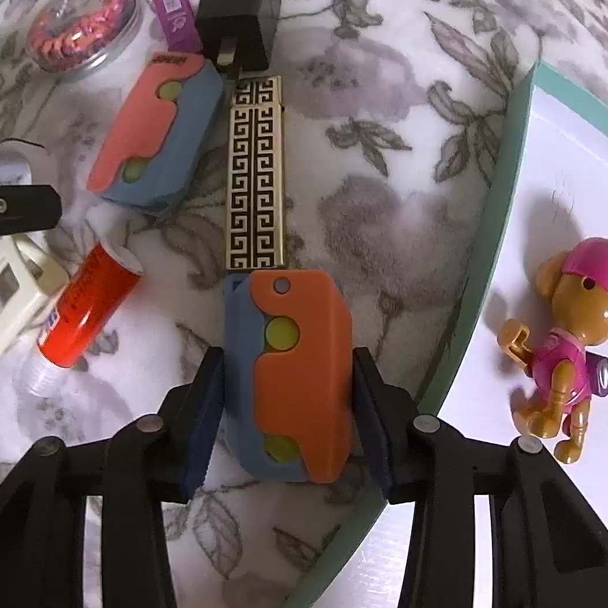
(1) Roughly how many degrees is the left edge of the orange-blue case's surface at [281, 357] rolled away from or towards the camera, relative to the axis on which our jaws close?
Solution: Away by 8 degrees
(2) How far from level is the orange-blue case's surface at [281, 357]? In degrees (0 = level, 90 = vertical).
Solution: 5 degrees
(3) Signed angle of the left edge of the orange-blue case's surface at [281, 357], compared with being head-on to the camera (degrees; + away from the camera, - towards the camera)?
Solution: 8
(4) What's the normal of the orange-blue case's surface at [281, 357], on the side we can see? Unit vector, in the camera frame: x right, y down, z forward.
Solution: x=-0.08, y=-0.10, z=-0.99
